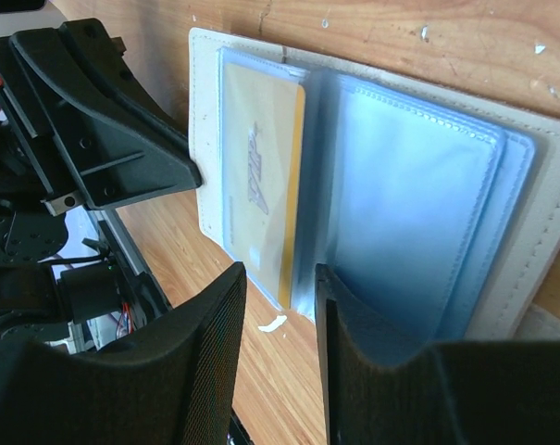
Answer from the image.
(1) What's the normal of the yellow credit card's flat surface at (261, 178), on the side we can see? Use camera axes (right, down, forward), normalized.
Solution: [-0.83, 0.22, -0.51]
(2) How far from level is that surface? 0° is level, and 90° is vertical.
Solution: 1°
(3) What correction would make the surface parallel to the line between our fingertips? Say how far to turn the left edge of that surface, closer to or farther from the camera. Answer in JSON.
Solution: {"turn": "closer", "degrees": 54}
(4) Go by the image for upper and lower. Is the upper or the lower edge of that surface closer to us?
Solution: the upper edge
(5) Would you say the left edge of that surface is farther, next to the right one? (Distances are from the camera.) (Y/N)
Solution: Y
